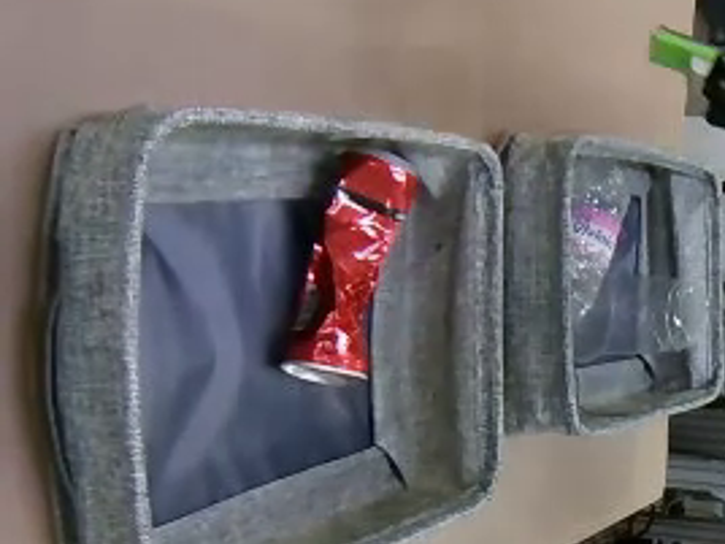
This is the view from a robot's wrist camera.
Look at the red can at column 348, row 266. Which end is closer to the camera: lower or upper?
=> The lower end.
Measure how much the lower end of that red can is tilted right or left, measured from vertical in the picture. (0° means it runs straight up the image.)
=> Left by 19°.
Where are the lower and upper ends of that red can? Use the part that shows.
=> column 313, row 380 and column 389, row 154
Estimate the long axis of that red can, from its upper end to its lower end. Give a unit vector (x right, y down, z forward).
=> (-0.30, 0.93, -0.19)
